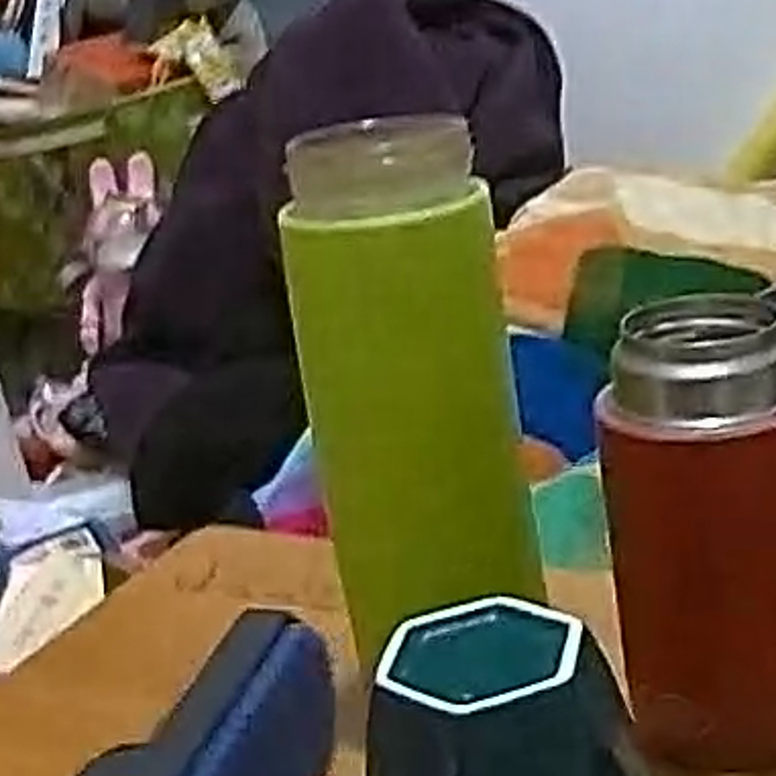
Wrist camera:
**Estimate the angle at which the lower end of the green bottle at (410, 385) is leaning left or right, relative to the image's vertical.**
10° right

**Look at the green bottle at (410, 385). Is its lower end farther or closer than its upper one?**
farther

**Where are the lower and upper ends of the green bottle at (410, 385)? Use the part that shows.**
(460, 648) and (370, 121)

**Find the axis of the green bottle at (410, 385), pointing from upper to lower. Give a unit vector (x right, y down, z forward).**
[0.16, 0.93, 0.32]

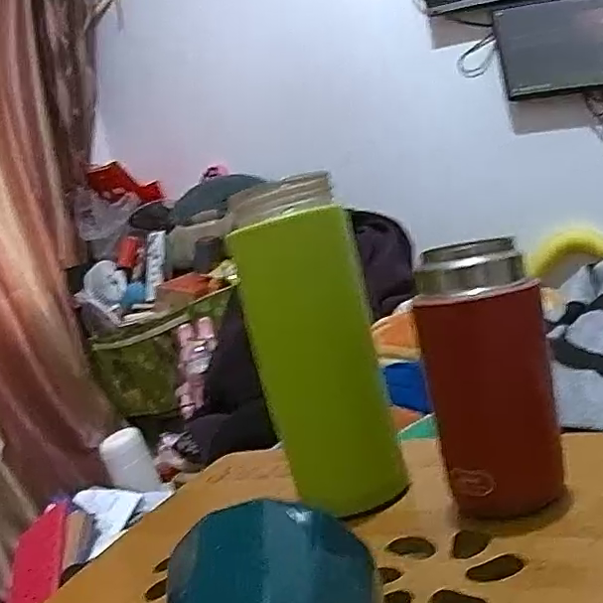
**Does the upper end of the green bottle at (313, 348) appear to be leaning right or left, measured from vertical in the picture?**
left

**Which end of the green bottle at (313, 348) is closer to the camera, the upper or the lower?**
upper

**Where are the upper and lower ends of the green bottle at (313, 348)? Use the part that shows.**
(278, 181) and (356, 515)

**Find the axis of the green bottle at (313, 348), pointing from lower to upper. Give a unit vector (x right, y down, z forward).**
[-0.23, -0.97, -0.07]

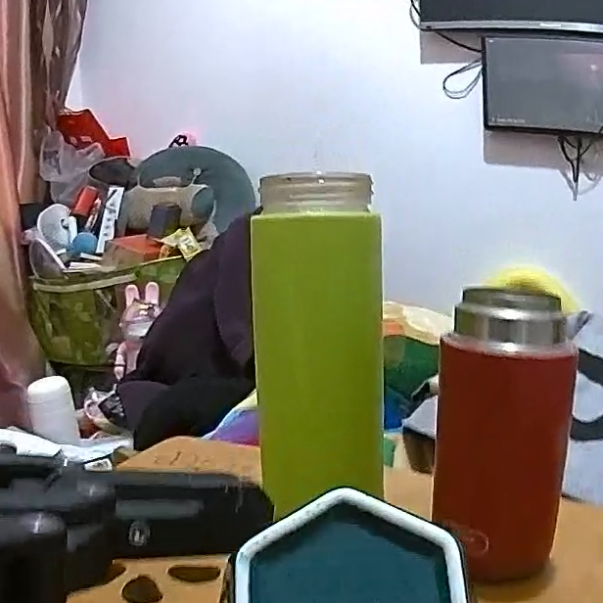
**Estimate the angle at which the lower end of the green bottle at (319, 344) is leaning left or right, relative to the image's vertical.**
1° right

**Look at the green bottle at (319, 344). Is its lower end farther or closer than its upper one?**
farther

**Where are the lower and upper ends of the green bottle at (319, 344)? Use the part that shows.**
(321, 516) and (318, 173)

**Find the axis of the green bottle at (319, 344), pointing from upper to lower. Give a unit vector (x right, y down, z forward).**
[0.02, 0.99, 0.12]

